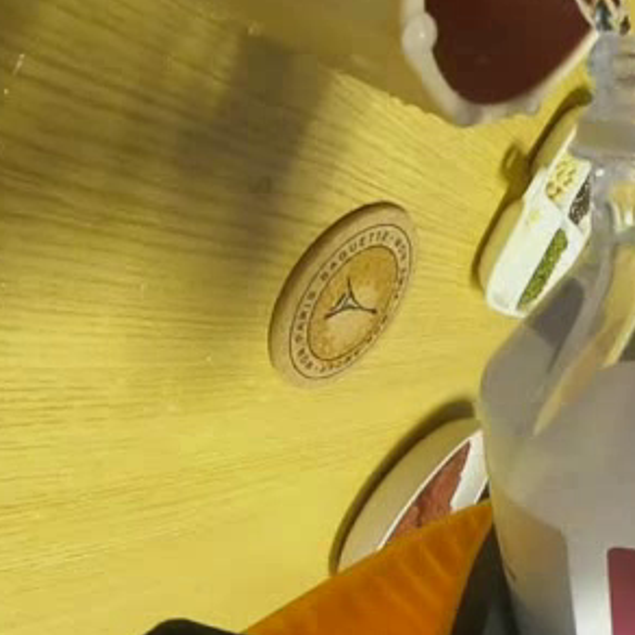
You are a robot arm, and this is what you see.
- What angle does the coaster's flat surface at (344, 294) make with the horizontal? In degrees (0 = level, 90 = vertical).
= 2°.
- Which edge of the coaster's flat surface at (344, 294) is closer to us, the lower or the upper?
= Upper.
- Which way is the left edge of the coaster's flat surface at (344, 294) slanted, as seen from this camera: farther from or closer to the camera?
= Closer.
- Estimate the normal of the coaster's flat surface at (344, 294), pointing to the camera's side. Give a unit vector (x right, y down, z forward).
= (0.75, 0.39, -0.53)
